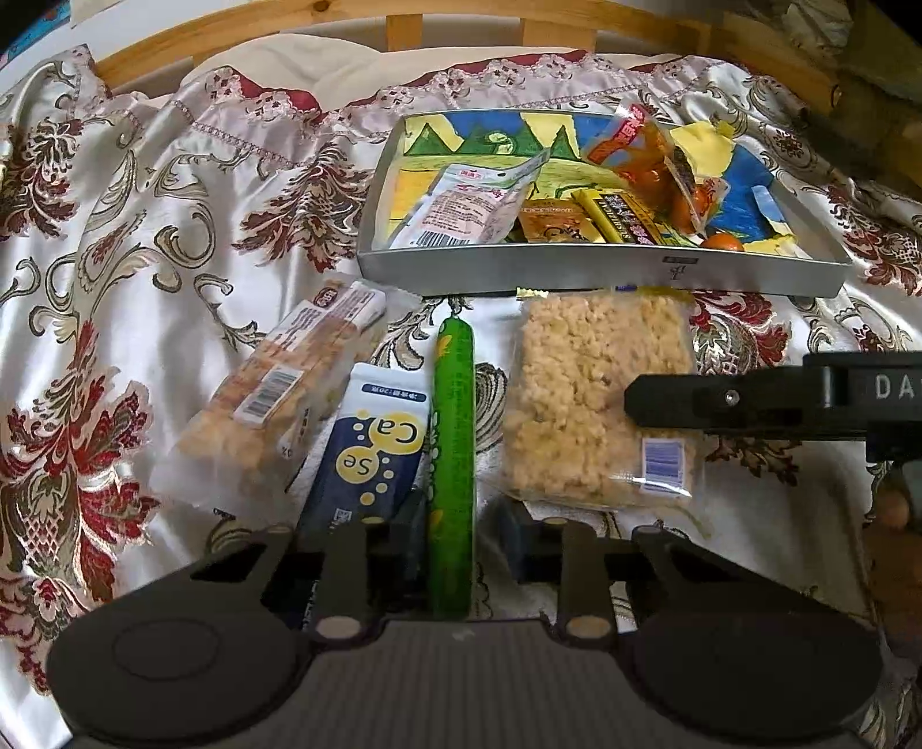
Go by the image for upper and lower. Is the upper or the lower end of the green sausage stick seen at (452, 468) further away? Upper
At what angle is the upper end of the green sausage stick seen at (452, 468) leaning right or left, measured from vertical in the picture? Right by 1 degree
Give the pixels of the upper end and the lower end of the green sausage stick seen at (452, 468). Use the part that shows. (457, 317) and (449, 619)
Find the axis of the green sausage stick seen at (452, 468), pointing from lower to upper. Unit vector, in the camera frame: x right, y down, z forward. (0.02, -0.81, 0.59)
